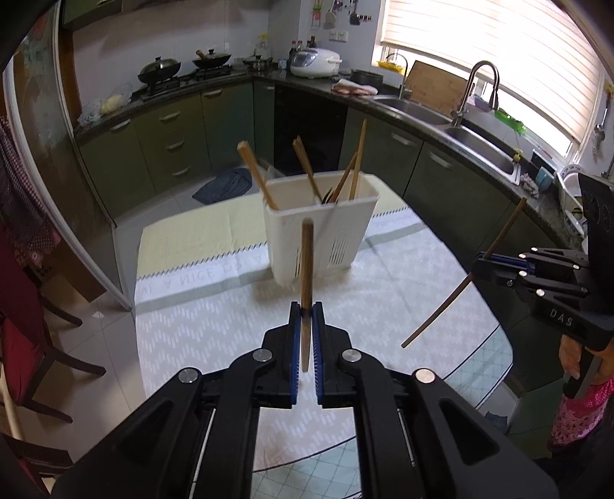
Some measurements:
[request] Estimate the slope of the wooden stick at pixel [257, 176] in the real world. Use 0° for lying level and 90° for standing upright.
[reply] 71 degrees
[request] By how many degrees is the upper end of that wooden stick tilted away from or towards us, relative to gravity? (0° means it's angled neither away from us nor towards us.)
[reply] towards us by 1 degree
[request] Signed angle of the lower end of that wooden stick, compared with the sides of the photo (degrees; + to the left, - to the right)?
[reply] -26
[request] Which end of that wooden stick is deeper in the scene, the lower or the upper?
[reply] the lower end
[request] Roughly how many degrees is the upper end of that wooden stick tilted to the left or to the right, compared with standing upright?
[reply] to the left by 19 degrees
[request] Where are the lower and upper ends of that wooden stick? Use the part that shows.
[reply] [275, 211] and [240, 141]
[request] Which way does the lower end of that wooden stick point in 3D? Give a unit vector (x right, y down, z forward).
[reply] x=0.24, y=0.55, z=0.80
